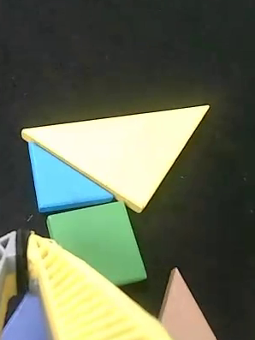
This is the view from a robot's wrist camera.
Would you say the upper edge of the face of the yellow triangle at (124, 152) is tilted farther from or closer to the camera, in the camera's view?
Farther from the camera.
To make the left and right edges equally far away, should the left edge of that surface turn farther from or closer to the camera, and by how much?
Turn it farther from the camera by 15°.
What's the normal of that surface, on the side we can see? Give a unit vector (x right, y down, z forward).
[0.24, -0.42, -0.88]
